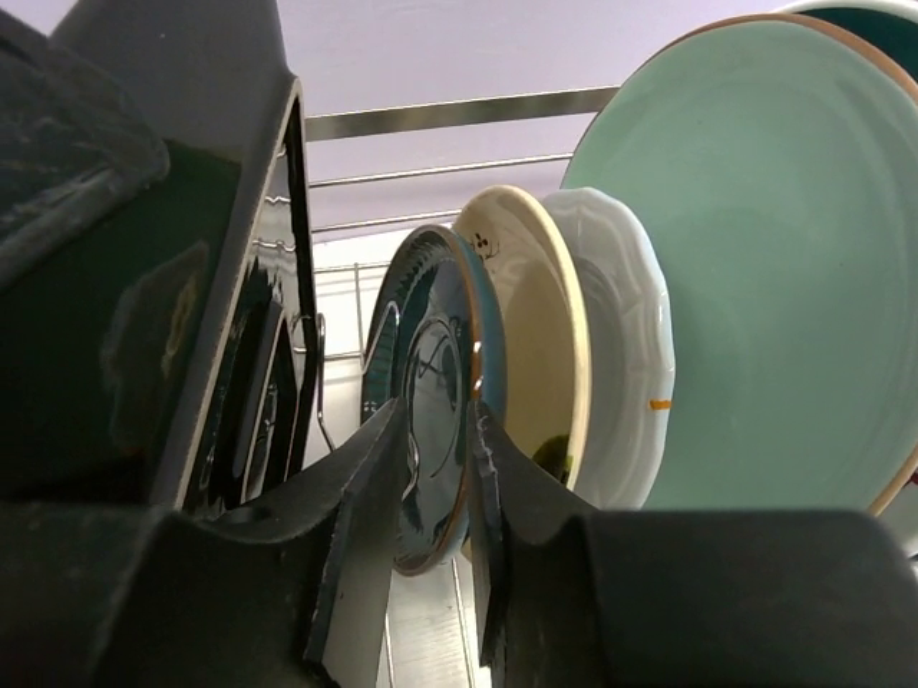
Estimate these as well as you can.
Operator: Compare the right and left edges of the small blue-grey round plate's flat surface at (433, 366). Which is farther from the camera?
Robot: left
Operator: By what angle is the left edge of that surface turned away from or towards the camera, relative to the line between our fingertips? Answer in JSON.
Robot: {"direction": "away", "degrees": 64}
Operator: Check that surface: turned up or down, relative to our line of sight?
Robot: up
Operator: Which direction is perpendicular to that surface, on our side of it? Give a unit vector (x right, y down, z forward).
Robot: (-0.90, -0.11, -0.43)
